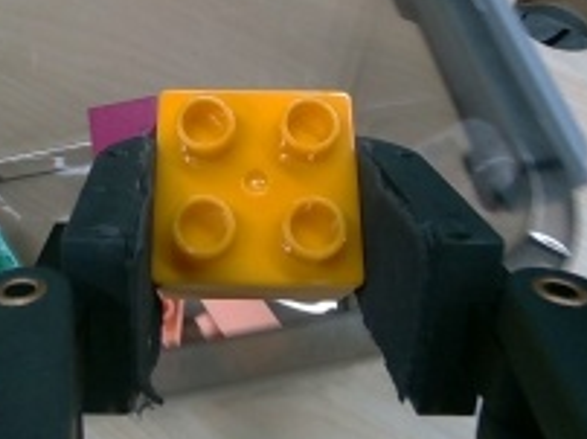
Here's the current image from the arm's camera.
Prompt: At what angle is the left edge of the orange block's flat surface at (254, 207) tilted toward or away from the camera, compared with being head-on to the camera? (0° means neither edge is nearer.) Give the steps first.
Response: Normal (right, down, forward): [0.08, -0.26, -0.96]
Result: Toward by 1 degree.

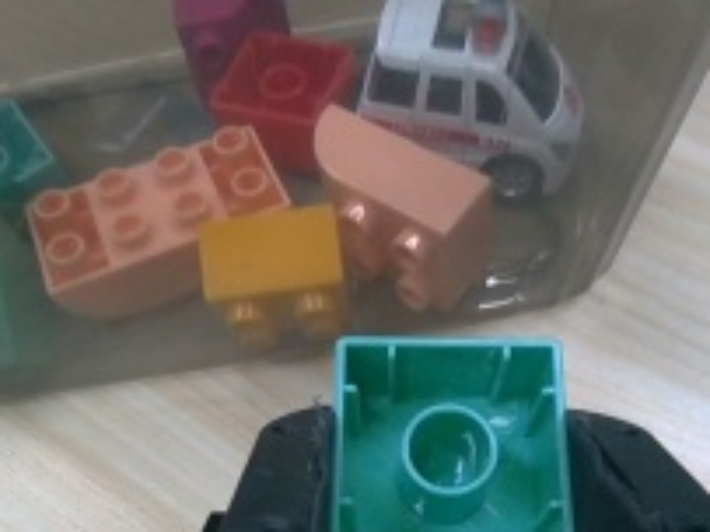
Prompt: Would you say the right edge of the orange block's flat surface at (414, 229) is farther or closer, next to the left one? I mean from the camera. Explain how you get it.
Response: Normal (right, down, forward): [0.12, 0.81, -0.58]
Result: Farther.

